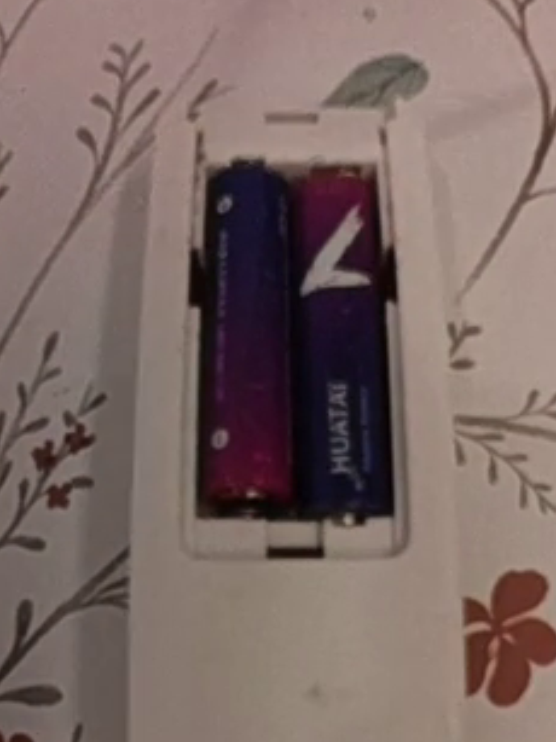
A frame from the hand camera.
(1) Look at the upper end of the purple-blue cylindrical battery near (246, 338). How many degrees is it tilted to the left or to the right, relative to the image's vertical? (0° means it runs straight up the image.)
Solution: 1 degree right.
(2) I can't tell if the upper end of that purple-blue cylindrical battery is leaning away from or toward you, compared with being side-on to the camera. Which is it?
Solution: Away.
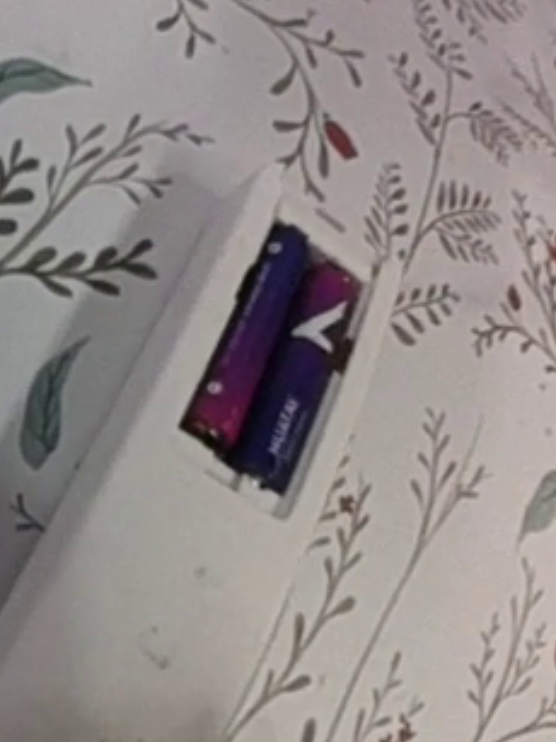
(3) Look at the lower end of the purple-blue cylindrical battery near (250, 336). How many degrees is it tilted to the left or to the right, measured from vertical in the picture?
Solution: 23 degrees left.
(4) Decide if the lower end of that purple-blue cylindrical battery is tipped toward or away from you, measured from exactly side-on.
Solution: Toward.
